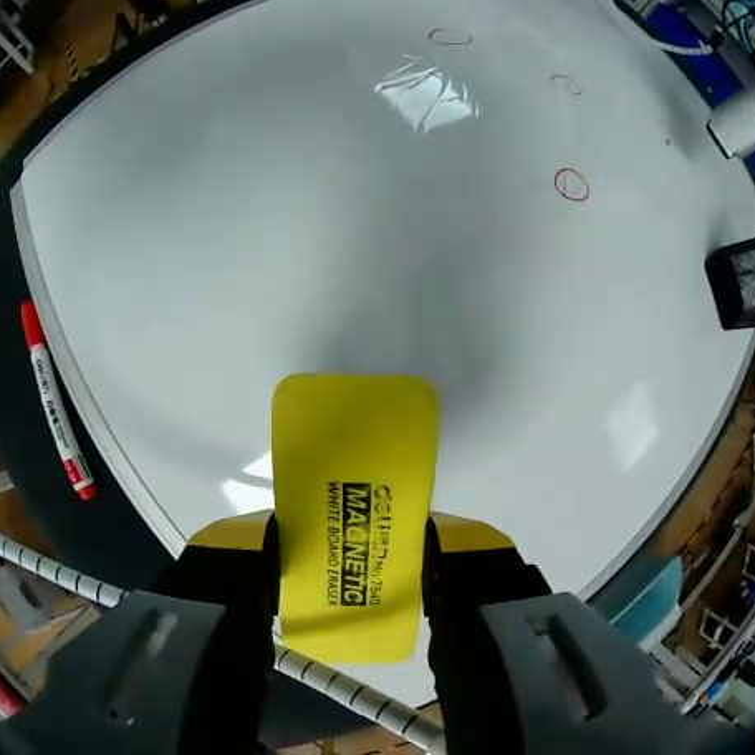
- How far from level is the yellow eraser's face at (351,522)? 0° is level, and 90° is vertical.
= 3 deg.
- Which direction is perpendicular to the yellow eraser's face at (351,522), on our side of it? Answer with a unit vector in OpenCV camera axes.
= x=0.07, y=-0.01, z=-1.00
